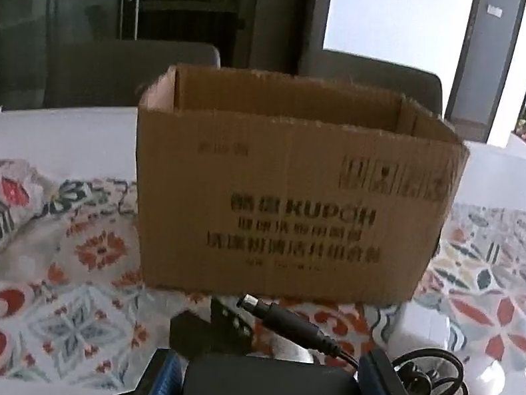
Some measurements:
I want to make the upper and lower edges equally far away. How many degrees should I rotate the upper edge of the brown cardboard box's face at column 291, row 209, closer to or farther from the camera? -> turn it 32 degrees farther from the camera
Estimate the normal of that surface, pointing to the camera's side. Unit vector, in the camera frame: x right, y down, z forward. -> x=-0.01, y=0.50, z=-0.87
